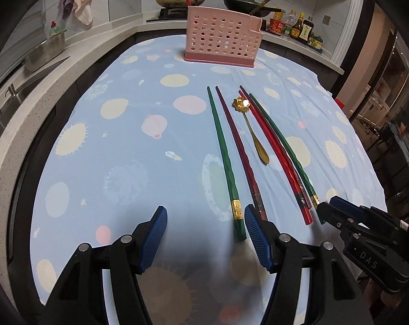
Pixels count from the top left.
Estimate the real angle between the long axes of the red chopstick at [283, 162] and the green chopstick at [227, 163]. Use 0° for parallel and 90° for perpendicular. 6 degrees.
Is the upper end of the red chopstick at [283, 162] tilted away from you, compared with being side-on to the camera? Yes.
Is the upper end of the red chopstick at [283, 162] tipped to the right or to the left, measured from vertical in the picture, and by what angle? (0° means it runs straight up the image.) 26 degrees to the left.
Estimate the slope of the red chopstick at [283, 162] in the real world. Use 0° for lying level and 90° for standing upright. 1 degree.
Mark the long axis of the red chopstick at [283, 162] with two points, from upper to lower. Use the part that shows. [249, 104] and [309, 224]
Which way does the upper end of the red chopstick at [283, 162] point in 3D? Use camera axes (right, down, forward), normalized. x=-0.22, y=-0.83, z=0.51
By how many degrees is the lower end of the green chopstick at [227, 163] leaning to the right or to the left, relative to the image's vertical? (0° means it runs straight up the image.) 13 degrees to the right.
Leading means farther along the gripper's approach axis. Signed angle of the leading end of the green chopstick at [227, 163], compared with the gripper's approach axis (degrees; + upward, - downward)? 43
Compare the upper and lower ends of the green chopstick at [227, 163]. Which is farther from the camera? The upper end.
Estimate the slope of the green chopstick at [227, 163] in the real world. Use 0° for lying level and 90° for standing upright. 1 degree.
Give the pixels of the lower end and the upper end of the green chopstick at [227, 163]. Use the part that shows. [242, 240] and [207, 86]
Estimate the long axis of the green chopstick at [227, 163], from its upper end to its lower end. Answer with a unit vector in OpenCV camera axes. x=0.12, y=0.84, z=-0.53
